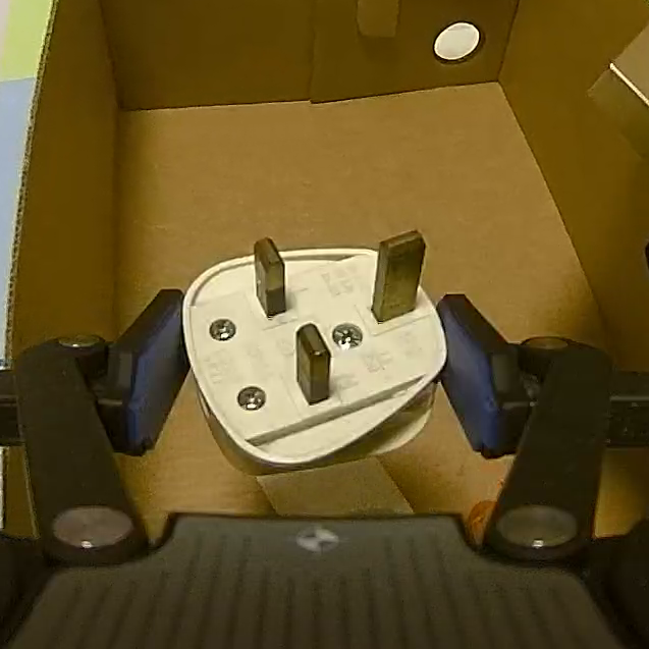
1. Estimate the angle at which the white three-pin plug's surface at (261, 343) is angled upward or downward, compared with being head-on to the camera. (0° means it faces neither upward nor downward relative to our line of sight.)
up by 29°
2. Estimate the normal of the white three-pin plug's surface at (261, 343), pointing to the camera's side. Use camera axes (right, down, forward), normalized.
[-0.05, -0.51, -0.86]
